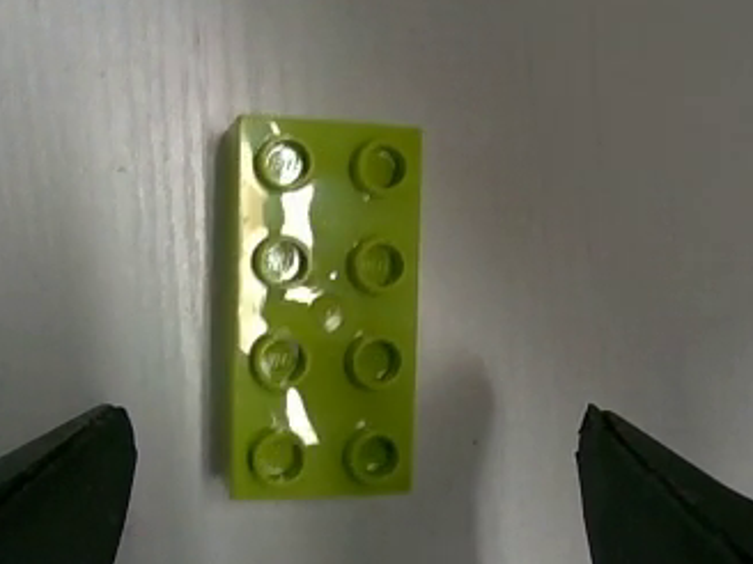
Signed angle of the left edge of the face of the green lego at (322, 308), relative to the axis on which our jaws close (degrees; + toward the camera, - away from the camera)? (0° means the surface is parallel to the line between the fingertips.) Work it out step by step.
Normal (right, down, forward): (0.27, 0.01, -0.96)
Line between the fingertips: (1.00, 0.01, -0.02)
Result: 16
